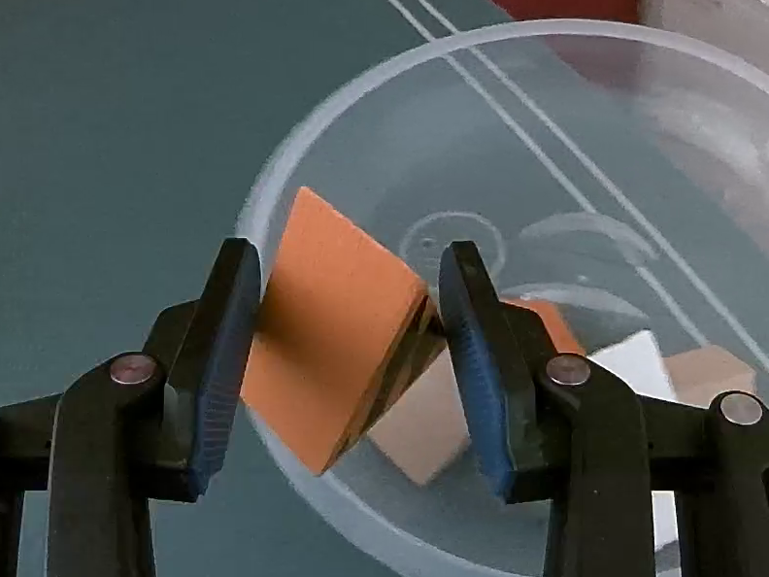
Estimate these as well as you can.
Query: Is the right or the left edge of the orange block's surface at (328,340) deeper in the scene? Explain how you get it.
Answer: Normal (right, down, forward): x=-0.52, y=0.18, z=-0.83
Result: The left edge
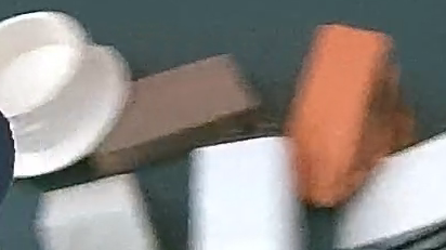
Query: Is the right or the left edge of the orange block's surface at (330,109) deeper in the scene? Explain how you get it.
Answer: Normal (right, down, forward): x=-0.79, y=-0.18, z=-0.59
Result: The left edge
